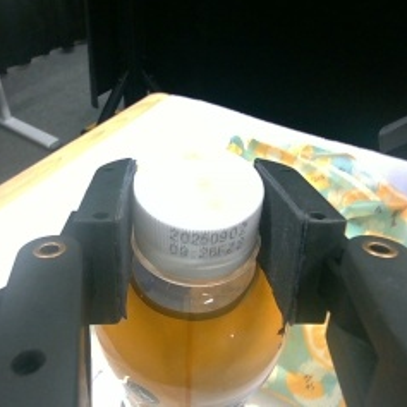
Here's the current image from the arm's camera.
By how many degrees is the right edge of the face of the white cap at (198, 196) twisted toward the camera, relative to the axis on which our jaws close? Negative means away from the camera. 0
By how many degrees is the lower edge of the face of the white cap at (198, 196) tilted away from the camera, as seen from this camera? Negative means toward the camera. -50
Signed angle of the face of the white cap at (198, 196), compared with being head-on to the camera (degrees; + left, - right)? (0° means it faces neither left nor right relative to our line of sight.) -5
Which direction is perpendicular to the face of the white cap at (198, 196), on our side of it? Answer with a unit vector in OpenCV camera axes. [0.06, -0.75, -0.66]
